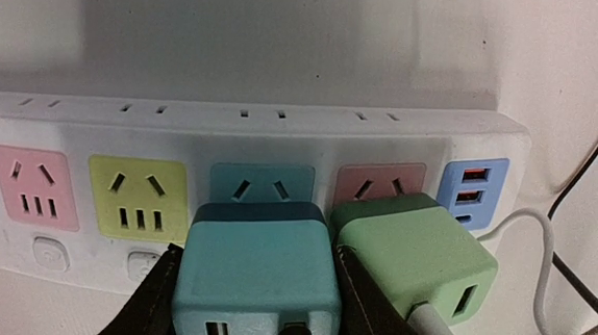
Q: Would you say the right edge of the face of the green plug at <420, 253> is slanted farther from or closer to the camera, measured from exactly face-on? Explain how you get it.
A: Normal (right, down, forward): [0.08, -0.87, -0.48]
Result: Farther from the camera.
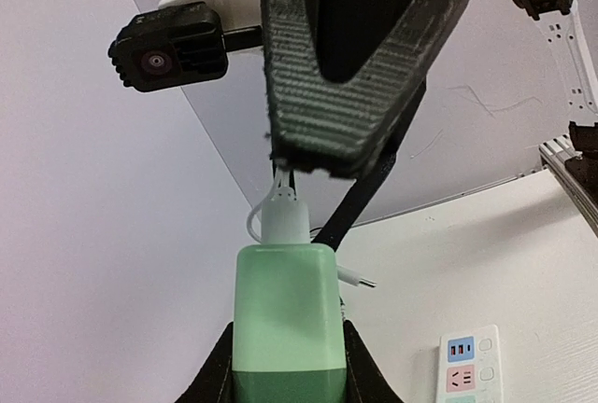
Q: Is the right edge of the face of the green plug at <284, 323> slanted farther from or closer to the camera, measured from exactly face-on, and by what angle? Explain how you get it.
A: Normal (right, down, forward): [-0.01, -0.48, -0.88]
Result: 3° closer to the camera.
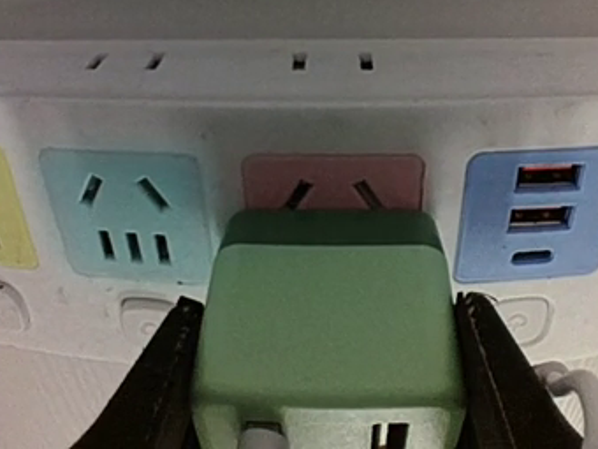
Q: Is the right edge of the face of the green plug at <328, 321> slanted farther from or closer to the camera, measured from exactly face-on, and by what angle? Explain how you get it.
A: Normal (right, down, forward): [0.00, -0.75, -0.66]
Result: 2° farther from the camera.
